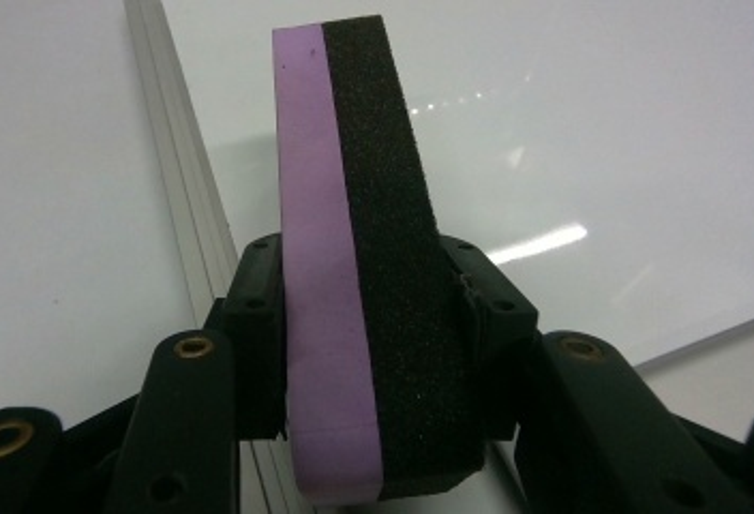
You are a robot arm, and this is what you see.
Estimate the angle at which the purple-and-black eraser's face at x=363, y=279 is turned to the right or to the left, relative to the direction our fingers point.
6° to the left.
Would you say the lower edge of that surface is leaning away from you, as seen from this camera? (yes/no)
No.
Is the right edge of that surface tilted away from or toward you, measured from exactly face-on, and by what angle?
1° away from me.
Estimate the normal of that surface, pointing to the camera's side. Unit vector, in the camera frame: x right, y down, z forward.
[0.05, -0.45, -0.89]
